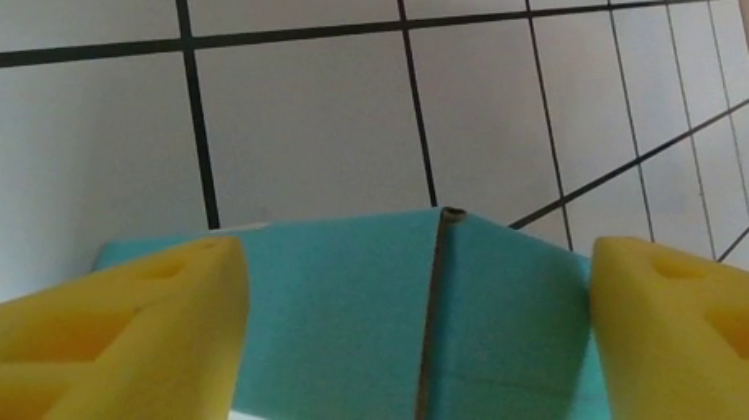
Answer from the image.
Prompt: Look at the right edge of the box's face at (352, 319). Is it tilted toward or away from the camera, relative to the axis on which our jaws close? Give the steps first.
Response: Normal (right, down, forward): [-0.64, -0.07, -0.77]
Line between the fingertips: [1.00, 0.01, -0.05]
Result: Toward the camera

